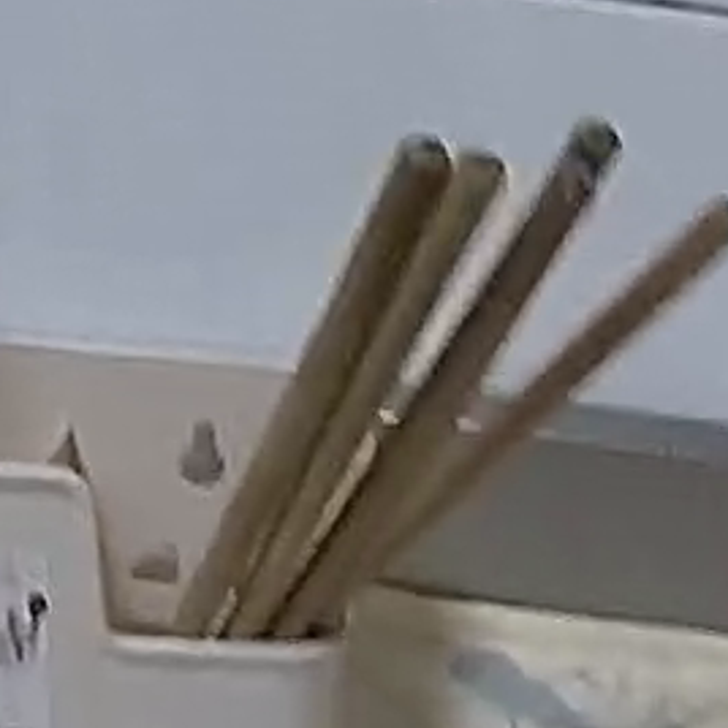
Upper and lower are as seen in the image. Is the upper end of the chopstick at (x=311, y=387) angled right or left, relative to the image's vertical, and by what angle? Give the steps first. Ends: upper (x=431, y=137); lower (x=189, y=637)
Result: 26 deg right
